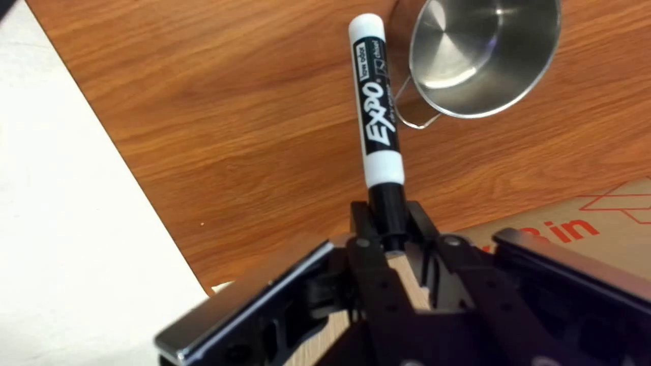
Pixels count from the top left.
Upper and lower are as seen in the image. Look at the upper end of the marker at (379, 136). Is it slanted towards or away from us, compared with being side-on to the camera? Away
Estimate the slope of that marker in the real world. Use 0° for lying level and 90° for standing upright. 48 degrees
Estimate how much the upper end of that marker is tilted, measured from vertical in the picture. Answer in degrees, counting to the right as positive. -7
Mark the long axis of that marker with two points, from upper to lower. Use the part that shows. (364, 14) and (393, 250)
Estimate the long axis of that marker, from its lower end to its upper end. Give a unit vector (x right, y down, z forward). (-0.06, -0.94, 0.35)
